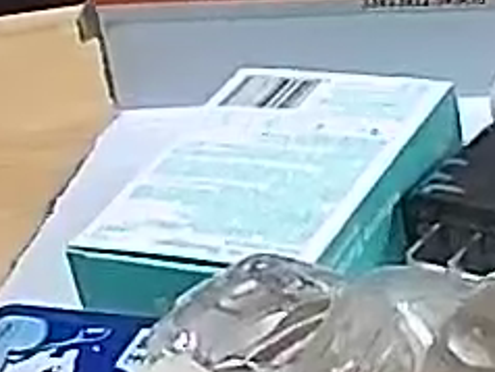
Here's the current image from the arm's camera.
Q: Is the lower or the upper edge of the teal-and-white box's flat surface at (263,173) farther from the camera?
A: Upper
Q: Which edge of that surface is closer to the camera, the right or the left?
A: Right
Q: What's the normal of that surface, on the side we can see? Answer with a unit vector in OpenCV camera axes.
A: [-0.18, -0.84, -0.51]
